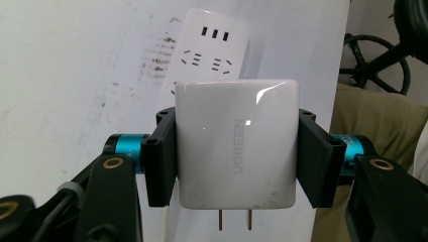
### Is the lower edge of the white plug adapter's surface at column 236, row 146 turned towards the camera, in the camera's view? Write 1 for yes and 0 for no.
0

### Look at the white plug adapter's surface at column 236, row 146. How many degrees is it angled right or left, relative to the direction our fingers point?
2° left

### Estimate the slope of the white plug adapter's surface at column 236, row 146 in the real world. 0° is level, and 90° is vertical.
16°

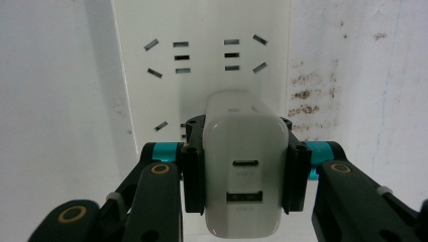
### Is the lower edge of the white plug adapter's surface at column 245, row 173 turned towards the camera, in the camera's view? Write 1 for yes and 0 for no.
0

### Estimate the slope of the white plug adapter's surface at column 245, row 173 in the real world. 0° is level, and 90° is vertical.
2°

